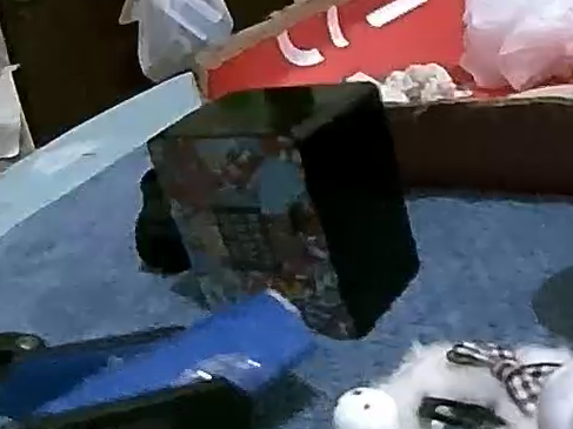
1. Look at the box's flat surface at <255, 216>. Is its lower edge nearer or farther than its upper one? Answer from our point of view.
farther
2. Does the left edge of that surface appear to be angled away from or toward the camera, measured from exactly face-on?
away
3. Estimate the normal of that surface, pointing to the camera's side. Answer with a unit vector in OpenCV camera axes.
(-0.61, 0.47, -0.64)
